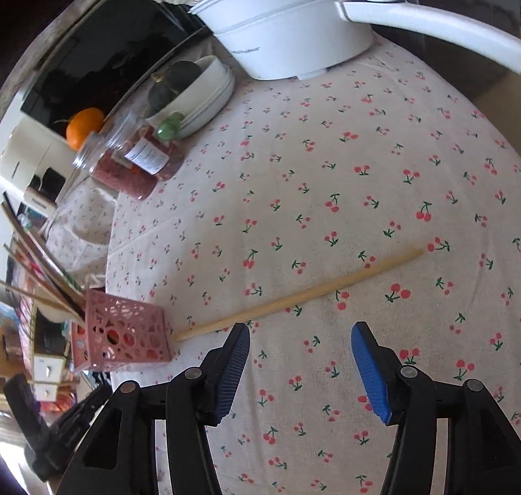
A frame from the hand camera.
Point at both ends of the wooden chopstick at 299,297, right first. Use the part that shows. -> 423,251 and 174,338
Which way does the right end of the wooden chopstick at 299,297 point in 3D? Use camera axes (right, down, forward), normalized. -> (0.84, -0.38, -0.38)
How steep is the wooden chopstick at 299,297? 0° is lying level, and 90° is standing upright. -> 0 degrees
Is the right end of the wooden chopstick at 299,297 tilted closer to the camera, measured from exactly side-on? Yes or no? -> Yes
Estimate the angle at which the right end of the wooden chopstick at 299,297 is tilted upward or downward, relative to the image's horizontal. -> 19 degrees upward
